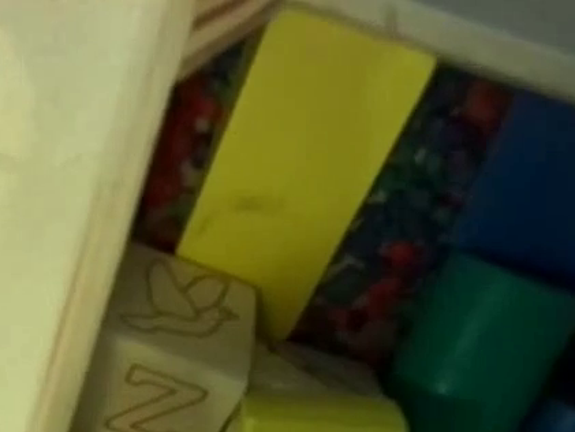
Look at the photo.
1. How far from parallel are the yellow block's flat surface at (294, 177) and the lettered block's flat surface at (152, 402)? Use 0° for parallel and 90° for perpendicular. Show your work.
Normal (right, down, forward): x=0.10, y=0.28, z=-0.96
Other normal: x=0.02, y=0.43, z=-0.90
Result: 10 degrees.
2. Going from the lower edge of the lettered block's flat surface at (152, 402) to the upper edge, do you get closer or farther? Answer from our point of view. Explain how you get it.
Normal (right, down, forward): x=0.02, y=0.43, z=-0.90
Result: Closer.
